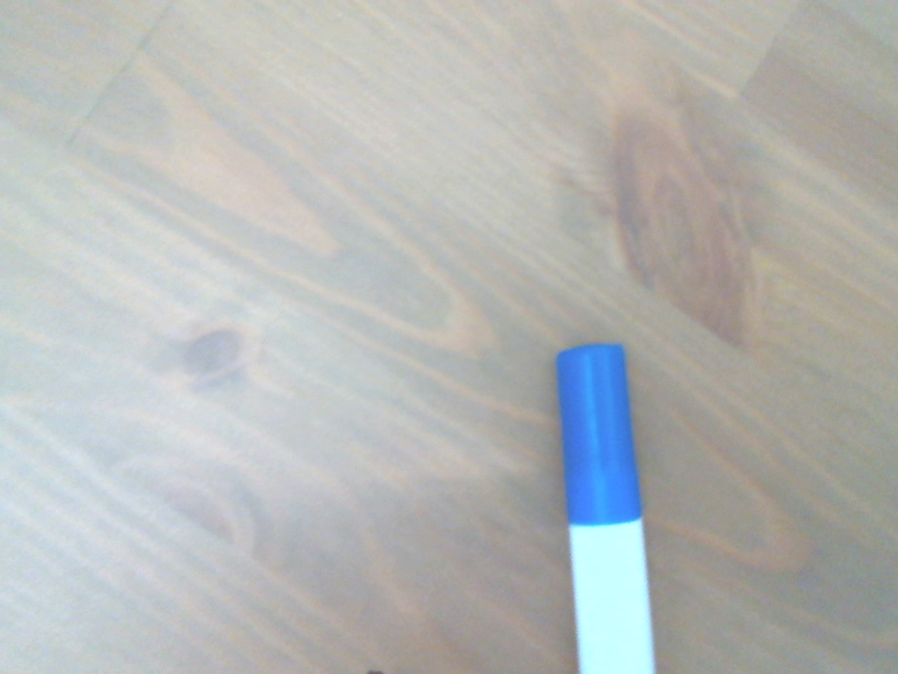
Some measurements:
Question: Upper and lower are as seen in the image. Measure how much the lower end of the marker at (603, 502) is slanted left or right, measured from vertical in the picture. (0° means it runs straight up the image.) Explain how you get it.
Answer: Ends: lower (618, 673); upper (589, 345)
Result: right by 5 degrees

